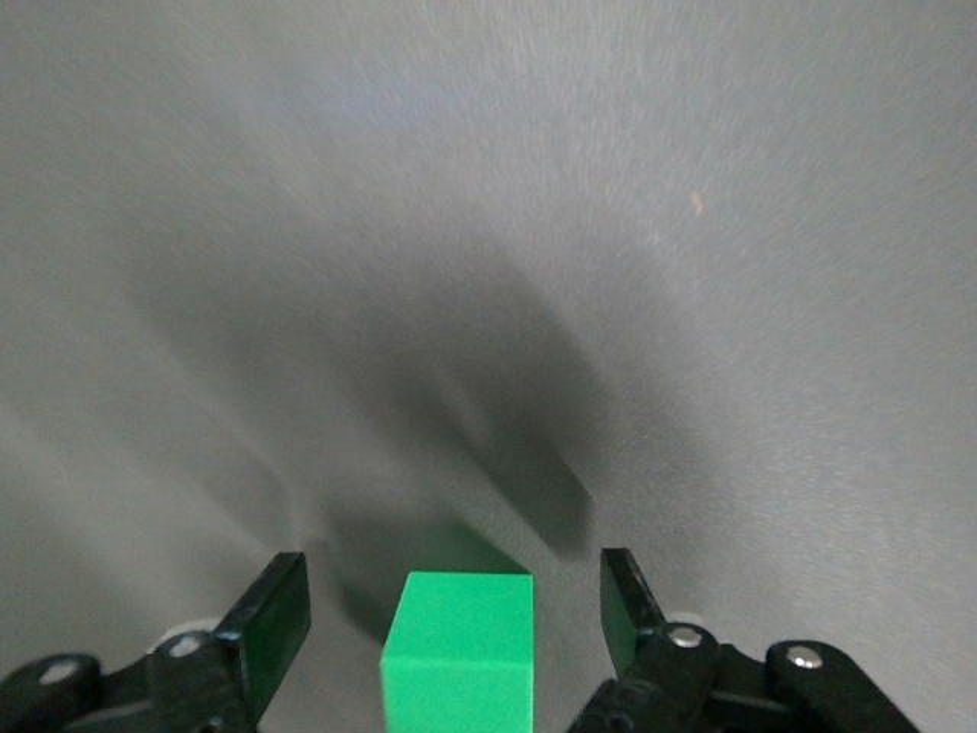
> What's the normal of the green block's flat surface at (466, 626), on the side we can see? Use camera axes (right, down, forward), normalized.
(0.00, -0.98, -0.21)
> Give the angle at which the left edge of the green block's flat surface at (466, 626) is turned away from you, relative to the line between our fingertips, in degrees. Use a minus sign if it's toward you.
-1
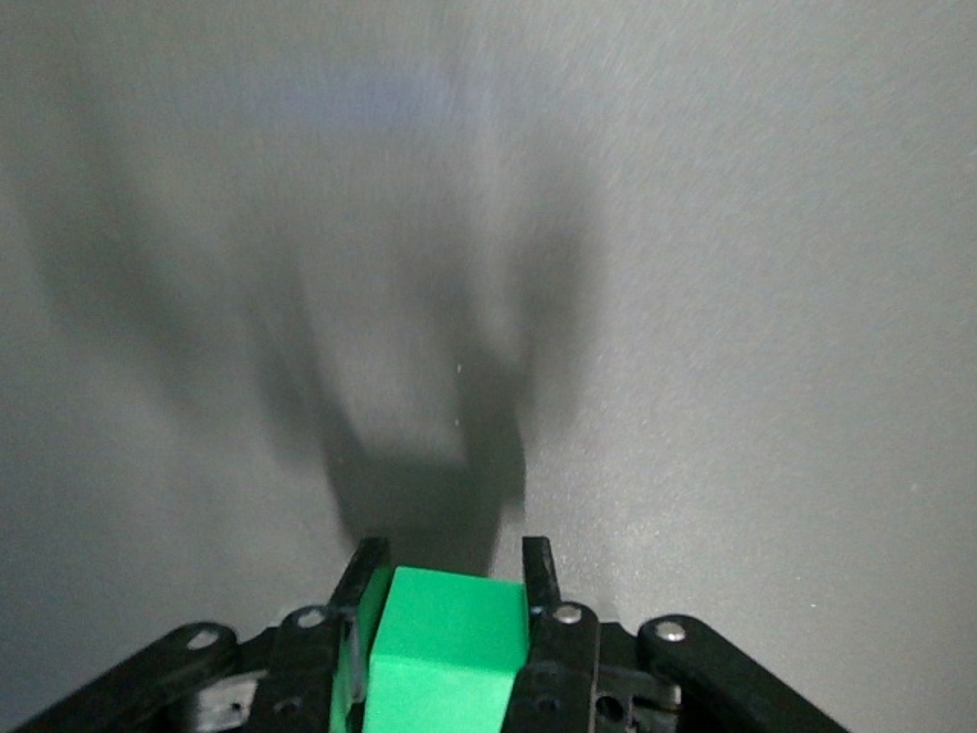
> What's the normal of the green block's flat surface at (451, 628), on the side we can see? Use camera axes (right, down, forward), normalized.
(0.06, -0.95, -0.31)
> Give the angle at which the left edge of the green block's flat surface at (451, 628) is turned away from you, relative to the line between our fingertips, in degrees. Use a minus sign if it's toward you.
-5
